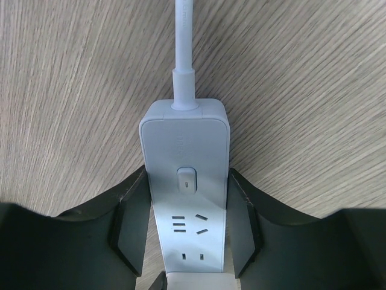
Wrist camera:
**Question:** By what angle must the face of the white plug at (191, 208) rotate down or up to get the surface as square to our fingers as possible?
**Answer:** turn it down by 19°

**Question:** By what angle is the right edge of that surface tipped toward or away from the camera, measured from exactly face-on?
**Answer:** toward by 7°

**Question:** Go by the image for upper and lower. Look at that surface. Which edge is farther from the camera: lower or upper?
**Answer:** lower

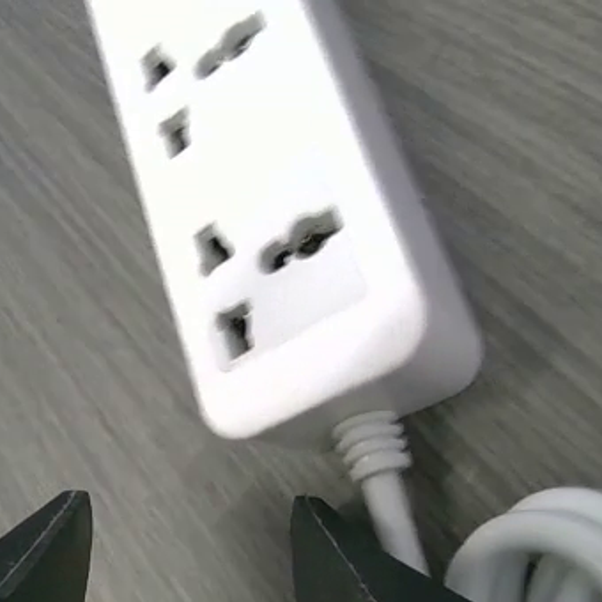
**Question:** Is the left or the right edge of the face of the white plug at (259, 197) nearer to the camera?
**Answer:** right

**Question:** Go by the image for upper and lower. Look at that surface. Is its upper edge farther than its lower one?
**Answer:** yep

